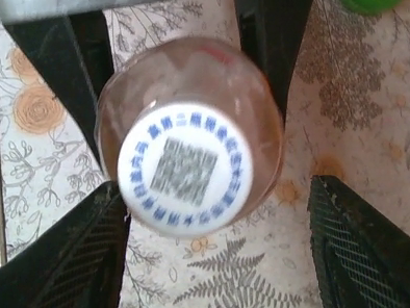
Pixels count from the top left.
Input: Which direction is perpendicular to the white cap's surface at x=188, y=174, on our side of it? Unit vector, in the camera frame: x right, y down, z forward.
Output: x=0.01, y=0.25, z=-0.97
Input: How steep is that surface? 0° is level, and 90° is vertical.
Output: 17 degrees
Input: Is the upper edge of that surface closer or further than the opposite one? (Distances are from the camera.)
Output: closer
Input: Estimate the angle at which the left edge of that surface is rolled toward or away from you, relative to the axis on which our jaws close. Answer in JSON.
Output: {"direction": "toward", "degrees": 2}
